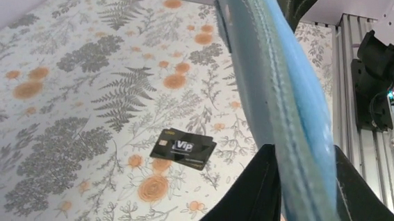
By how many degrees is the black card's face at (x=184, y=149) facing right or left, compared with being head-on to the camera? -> Left by 6°
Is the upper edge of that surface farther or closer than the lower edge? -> Farther
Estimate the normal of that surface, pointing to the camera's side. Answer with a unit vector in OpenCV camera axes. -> (-0.05, -0.64, -0.77)
